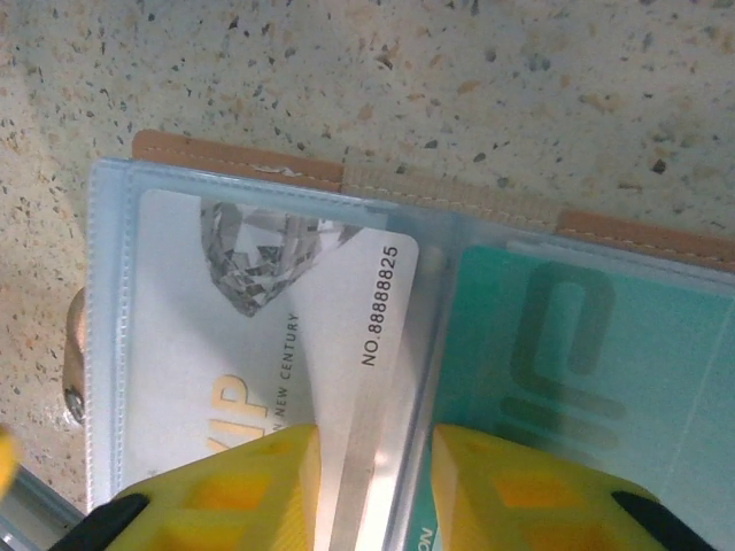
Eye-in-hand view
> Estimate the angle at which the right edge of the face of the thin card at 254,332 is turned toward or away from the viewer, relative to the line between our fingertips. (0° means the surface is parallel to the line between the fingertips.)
5 degrees toward the viewer
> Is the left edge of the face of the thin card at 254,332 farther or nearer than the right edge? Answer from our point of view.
farther
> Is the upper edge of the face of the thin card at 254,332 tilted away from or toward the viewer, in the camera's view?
toward the viewer
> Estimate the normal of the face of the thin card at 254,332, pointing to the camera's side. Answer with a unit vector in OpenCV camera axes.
(-0.10, 0.18, -0.98)
